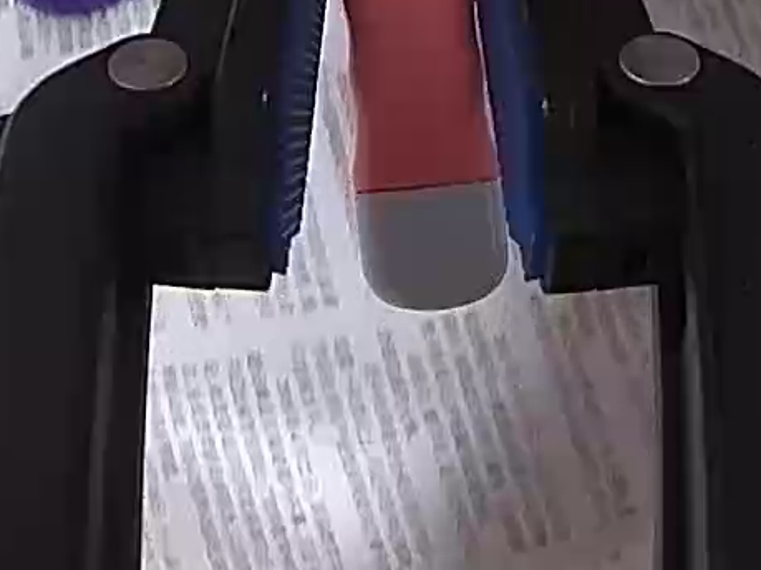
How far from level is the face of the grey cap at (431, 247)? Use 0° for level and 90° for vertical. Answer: 16 degrees.
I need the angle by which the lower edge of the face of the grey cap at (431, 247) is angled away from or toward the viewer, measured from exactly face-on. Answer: 15 degrees away.
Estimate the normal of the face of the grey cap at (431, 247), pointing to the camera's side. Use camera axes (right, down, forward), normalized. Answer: [-0.03, 0.29, -0.96]
